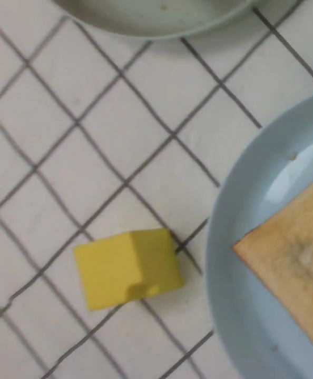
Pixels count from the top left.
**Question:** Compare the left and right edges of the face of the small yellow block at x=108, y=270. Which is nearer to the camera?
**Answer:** right

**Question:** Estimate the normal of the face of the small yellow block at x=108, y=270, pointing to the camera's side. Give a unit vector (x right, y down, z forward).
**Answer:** x=-0.52, y=0.00, z=-0.85

